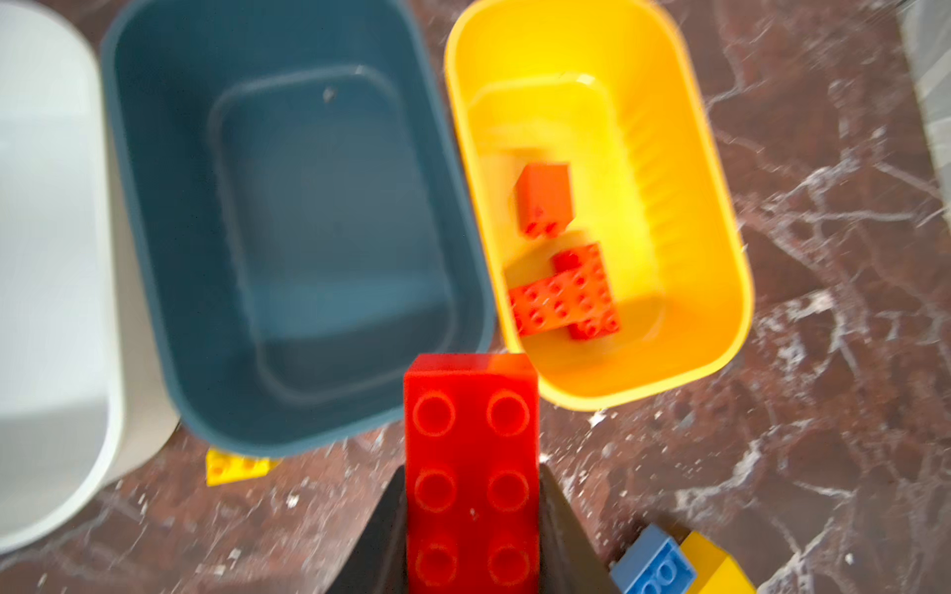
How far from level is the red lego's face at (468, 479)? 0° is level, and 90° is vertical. 12 degrees
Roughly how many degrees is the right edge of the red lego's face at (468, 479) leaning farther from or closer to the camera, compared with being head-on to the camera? 1 degree closer
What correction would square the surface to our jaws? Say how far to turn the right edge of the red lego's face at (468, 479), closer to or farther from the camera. Turn it 1 degree farther from the camera
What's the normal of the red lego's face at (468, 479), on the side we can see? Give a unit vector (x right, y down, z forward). [0.00, 0.02, -1.00]
